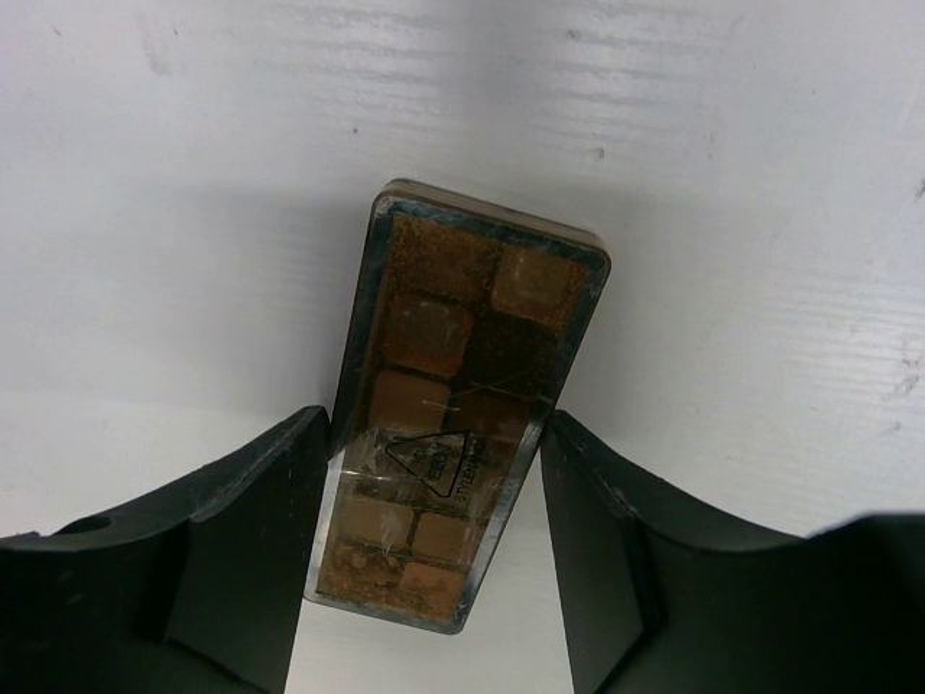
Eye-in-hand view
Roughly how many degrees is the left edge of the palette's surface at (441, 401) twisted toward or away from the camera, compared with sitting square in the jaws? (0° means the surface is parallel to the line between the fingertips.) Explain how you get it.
Normal (right, down, forward): (-0.02, 0.42, -0.91)
Line between the fingertips: (1.00, 0.00, 0.01)
Result: away by 2°

